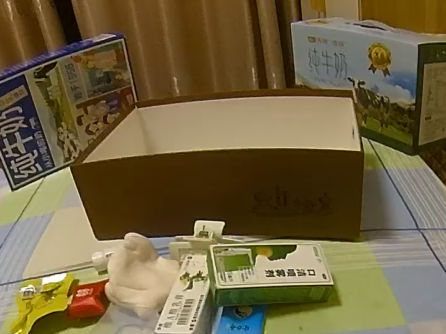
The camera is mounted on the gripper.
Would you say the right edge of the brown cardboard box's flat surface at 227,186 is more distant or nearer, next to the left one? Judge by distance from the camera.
Nearer.

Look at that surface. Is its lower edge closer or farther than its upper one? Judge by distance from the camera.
Farther.

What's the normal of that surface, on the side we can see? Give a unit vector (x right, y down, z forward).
[-0.18, 0.45, -0.88]

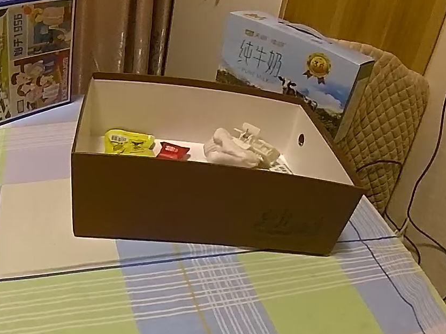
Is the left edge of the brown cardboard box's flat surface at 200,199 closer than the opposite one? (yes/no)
Yes.

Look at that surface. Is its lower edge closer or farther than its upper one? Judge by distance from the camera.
Farther.

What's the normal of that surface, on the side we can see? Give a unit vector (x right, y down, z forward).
[0.15, 0.57, -0.81]

